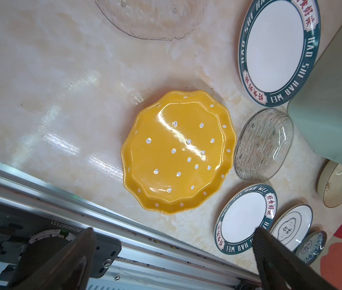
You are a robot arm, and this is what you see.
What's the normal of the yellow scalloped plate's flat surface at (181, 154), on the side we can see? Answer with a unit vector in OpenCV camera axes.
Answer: x=0.33, y=0.32, z=-0.89
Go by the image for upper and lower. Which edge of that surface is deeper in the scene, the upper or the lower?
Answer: lower
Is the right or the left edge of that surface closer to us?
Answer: left
